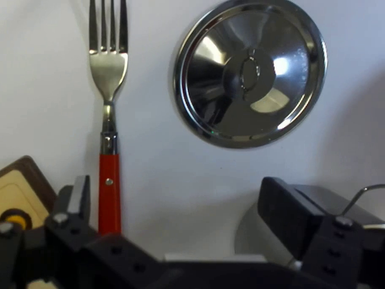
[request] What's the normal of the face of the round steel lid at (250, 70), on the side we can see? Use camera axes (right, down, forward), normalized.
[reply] (0.19, 0.22, -0.96)
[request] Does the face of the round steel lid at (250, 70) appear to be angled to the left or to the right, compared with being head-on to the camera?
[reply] Right.
